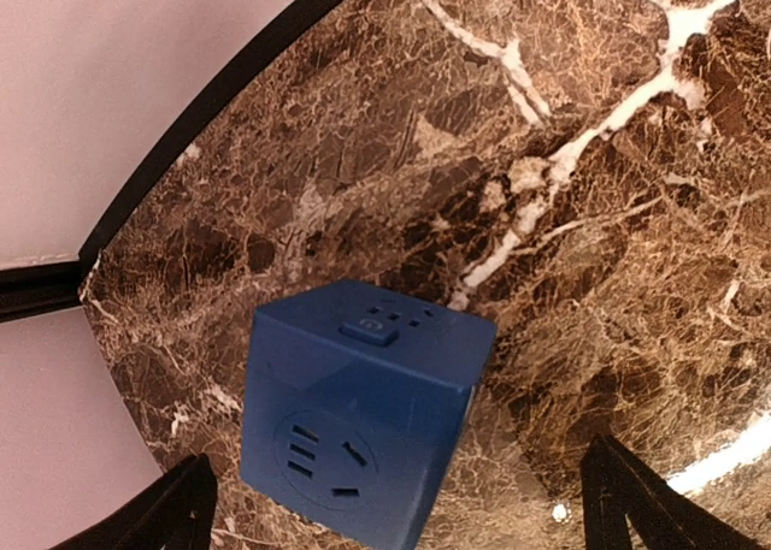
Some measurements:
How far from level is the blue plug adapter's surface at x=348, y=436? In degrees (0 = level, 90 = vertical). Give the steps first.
Normal (right, down, forward): [-0.36, 0.12, -0.93]
Up: [-0.36, 0.13, -0.92]
Result: 1 degree
